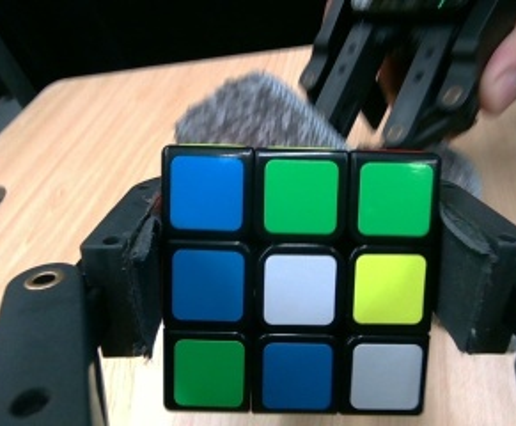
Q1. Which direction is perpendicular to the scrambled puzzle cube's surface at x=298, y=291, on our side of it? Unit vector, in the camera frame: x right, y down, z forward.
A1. x=-0.04, y=0.06, z=-1.00

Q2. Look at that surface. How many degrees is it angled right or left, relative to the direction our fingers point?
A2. left by 1°

